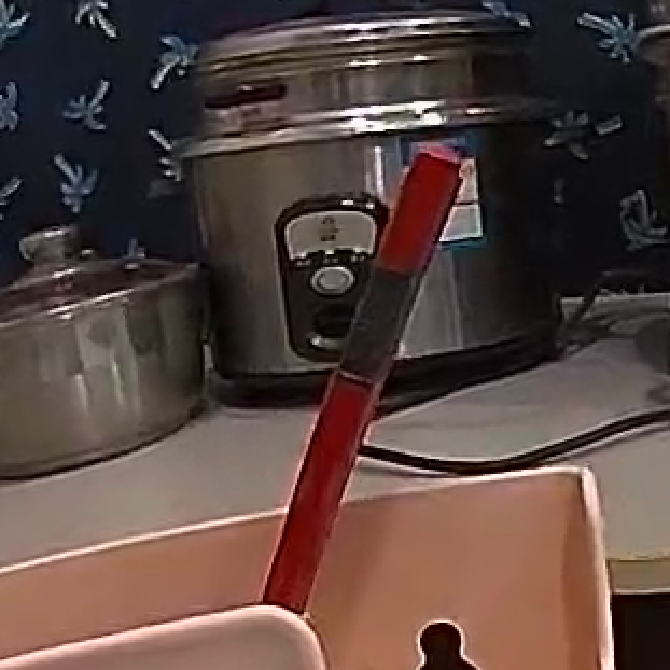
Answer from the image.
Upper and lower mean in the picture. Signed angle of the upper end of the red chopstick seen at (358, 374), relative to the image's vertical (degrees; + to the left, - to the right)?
-20
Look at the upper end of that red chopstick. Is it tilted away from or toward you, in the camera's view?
toward me
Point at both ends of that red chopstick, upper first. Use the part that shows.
(447, 147) and (280, 607)
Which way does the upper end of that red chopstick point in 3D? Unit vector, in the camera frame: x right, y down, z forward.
[0.29, -0.93, -0.22]
